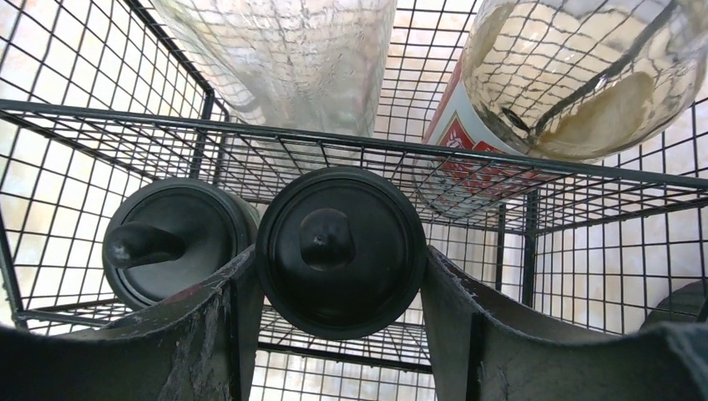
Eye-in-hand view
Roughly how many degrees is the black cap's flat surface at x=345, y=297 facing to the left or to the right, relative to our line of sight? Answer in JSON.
{"direction": "left", "degrees": 3}

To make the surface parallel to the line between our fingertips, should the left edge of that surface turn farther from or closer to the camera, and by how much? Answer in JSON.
{"turn": "closer", "degrees": 2}

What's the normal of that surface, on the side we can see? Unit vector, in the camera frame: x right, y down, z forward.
[-0.02, -0.06, -1.00]

